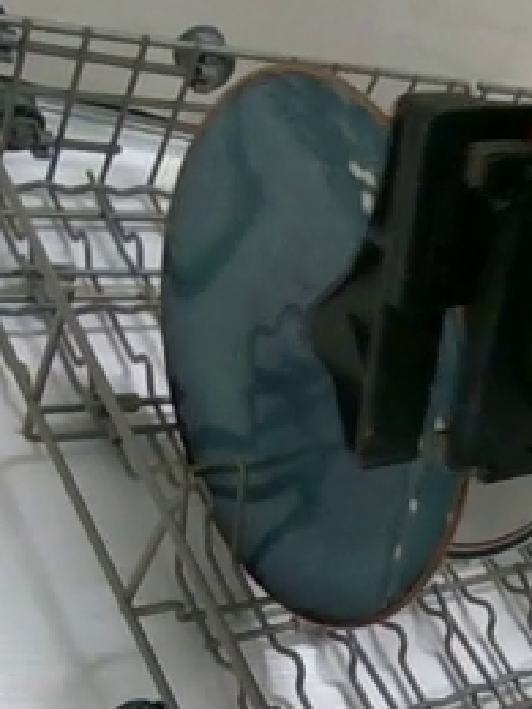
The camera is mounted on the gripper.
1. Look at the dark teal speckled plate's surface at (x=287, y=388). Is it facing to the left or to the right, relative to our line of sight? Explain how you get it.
Normal (right, down, forward): [-0.79, 0.12, -0.61]
Result: Left
